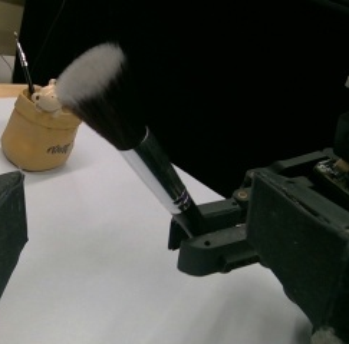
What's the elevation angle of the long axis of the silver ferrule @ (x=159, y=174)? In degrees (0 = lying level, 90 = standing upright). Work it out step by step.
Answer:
Ends: upper (x=134, y=139); lower (x=185, y=209)
Axis, lower to upper (right, down, forward): (-0.34, -0.53, -0.77)
Up: (0.45, -0.80, -0.40)
Result: 36 degrees
